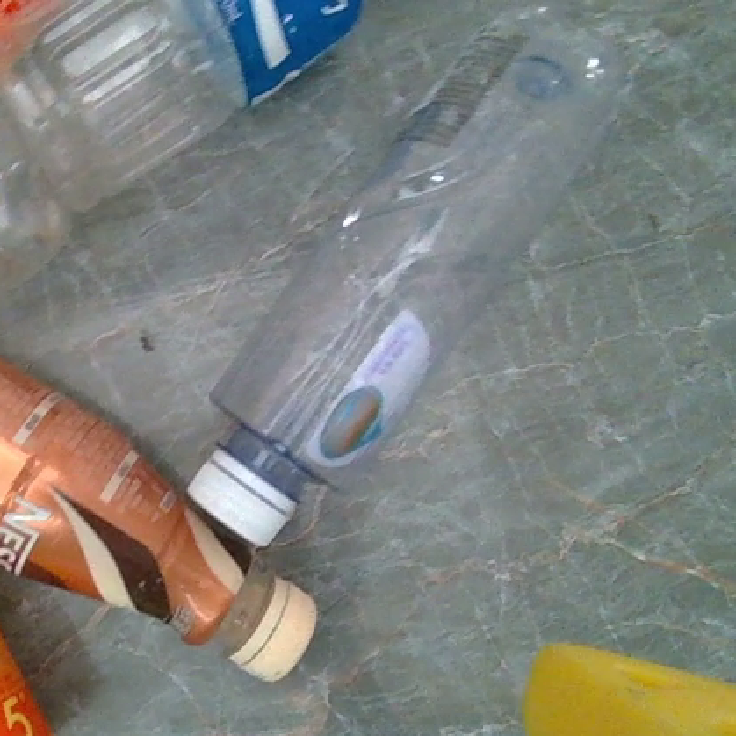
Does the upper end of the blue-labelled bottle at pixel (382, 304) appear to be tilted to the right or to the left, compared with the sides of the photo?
To the right
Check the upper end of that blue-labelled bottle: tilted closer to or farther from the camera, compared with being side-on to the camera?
Farther from the camera
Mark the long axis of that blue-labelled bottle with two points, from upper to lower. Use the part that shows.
(589, 33) and (217, 518)
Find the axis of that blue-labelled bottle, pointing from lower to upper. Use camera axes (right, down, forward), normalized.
x=0.59, y=-0.79, z=0.18
